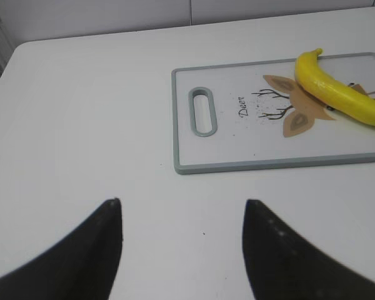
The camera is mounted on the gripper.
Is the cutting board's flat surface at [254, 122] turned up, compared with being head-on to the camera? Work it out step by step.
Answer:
Normal (right, down, forward): [-0.05, -0.62, -0.78]
Result: Yes.
